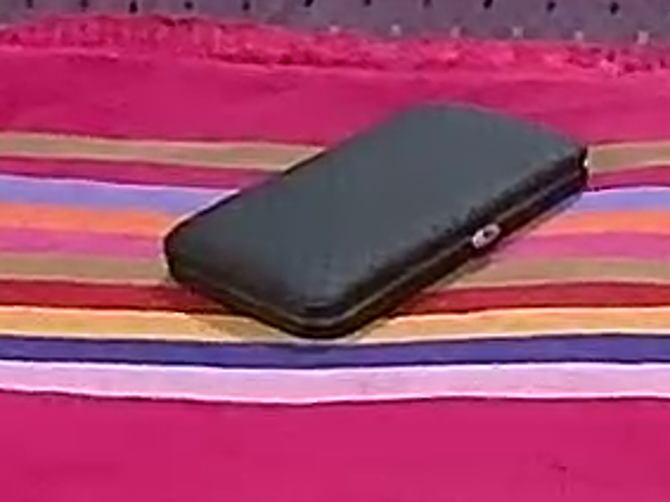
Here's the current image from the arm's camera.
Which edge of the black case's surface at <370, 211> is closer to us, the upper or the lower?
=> Lower.
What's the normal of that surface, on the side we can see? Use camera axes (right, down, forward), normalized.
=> (-0.04, -0.87, -0.50)
